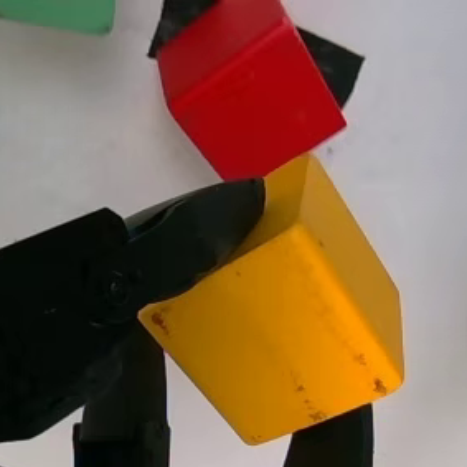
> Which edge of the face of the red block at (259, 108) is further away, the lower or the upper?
lower
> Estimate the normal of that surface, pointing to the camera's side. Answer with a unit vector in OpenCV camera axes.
x=0.11, y=0.64, z=-0.76
